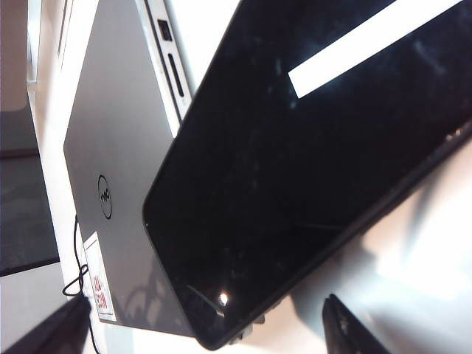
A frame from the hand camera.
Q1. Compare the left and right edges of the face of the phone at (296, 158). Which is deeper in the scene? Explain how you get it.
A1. Normal (right, down, forward): [-0.75, 0.08, -0.66]
Result: left

